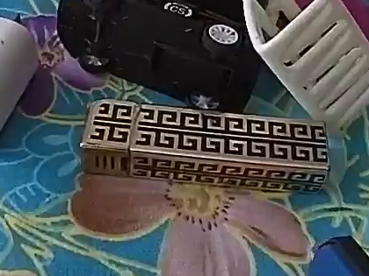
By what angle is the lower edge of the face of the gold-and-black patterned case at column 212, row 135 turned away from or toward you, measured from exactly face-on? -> Toward me by 36°
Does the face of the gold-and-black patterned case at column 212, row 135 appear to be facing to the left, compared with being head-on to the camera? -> No
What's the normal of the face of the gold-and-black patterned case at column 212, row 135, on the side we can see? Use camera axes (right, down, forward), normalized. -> (0.10, -0.58, -0.81)
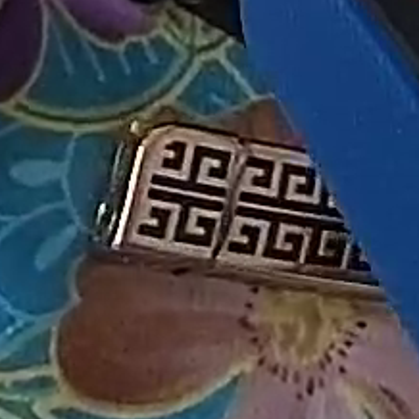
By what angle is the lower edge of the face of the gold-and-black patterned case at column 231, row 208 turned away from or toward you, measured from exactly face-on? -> Toward me by 2°
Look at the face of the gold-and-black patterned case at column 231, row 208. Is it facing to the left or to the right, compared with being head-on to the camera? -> To the right
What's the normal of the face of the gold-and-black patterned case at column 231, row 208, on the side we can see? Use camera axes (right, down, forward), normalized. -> (0.39, -0.04, -0.92)
